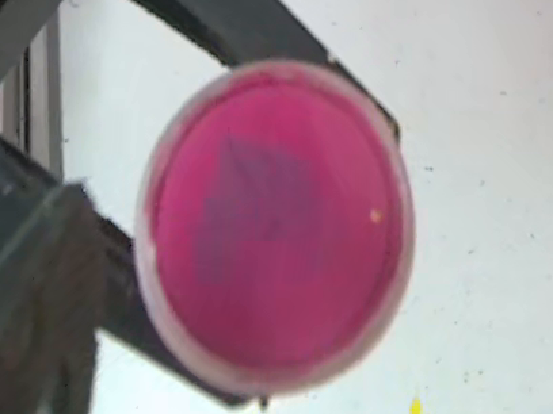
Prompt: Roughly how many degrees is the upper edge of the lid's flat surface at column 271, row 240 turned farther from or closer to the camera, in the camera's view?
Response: 2° closer

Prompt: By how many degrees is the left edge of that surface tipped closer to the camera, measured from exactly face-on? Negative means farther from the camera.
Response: -1

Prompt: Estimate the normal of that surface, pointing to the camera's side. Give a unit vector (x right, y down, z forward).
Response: (-0.02, 0.01, -1.00)

